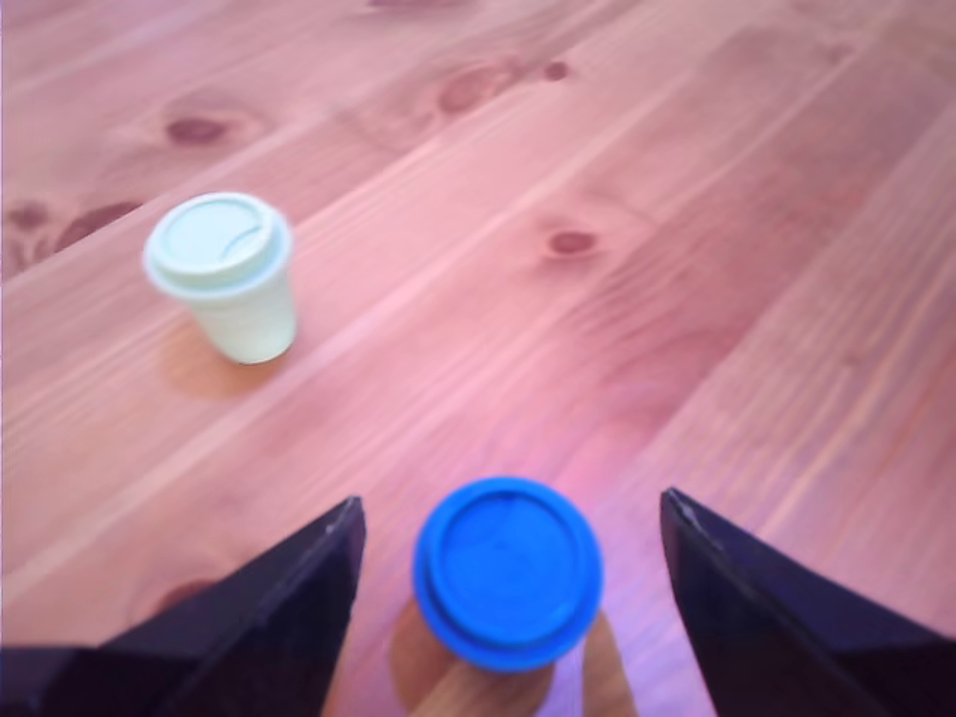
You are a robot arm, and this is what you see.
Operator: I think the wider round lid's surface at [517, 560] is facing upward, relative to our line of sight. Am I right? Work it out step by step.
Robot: Normal (right, down, forward): [0.00, -0.61, -0.80]
Result: yes
